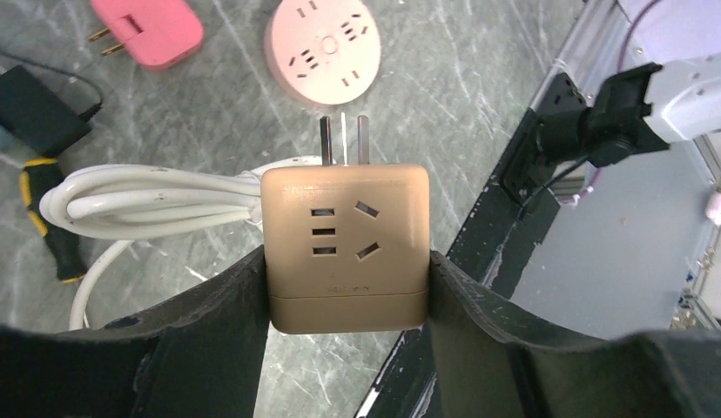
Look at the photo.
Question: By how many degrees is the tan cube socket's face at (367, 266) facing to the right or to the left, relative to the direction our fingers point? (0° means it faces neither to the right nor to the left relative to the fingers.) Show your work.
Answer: Normal (right, down, forward): [0.02, 0.14, -0.99]
Fingers: [0.02, -0.77, 0.64]
Result: 3 degrees to the right

